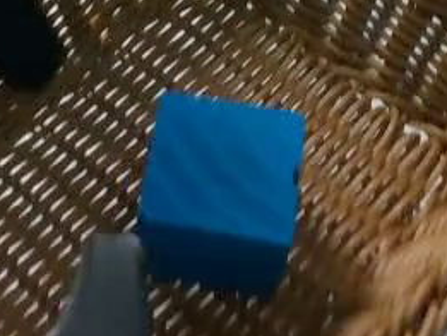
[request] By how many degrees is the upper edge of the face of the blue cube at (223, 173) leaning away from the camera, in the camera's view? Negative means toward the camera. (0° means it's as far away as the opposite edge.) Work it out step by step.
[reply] Normal (right, down, forward): x=0.09, y=-0.45, z=-0.89
Result: 27
